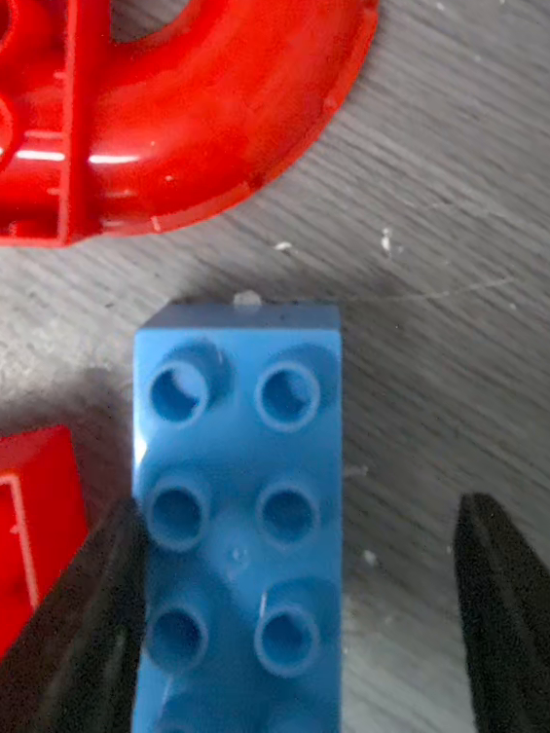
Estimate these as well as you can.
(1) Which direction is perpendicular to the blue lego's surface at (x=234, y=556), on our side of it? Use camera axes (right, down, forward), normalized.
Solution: (-0.08, 0.22, -0.97)
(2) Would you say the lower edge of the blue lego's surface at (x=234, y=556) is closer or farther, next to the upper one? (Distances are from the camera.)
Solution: farther
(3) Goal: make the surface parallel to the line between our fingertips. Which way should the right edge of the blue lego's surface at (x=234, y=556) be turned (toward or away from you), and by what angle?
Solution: turn it away from me by 2 degrees
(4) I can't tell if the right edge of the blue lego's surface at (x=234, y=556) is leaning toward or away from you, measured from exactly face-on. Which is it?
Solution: toward me
